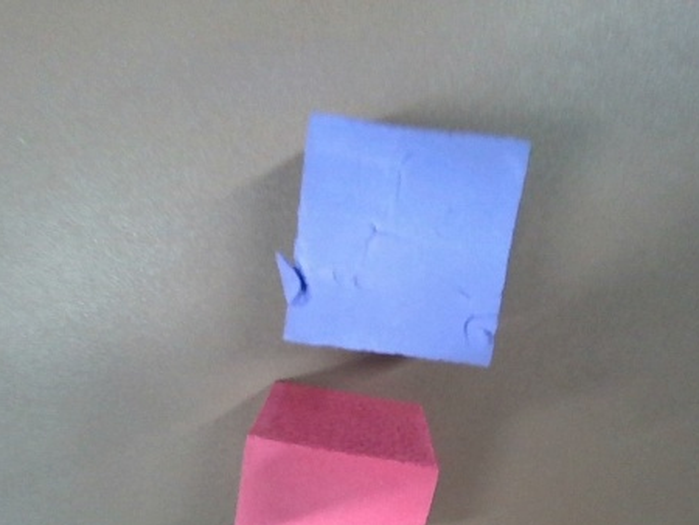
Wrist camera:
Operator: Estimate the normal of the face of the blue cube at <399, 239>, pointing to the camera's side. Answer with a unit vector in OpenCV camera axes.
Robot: x=-0.03, y=0.11, z=-0.99
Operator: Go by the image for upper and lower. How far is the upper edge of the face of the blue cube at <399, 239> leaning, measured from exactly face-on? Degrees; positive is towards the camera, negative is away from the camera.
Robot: 5
